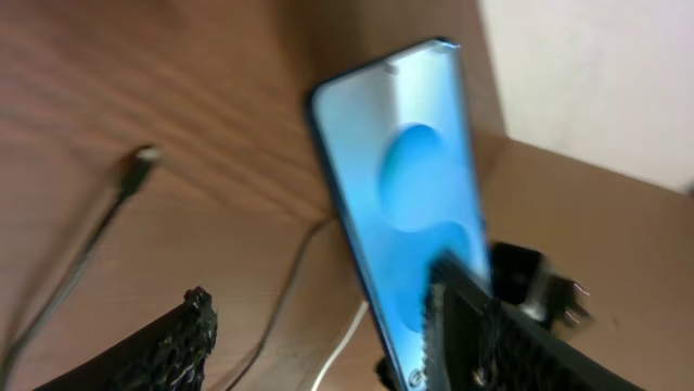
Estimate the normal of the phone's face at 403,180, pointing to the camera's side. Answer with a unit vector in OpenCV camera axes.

[0.56, 0.20, -0.81]

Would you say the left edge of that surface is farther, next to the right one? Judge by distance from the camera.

No

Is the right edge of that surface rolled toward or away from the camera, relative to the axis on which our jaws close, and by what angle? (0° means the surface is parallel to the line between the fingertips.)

34 deg away from the camera

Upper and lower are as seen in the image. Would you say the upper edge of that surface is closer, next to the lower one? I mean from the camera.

Yes

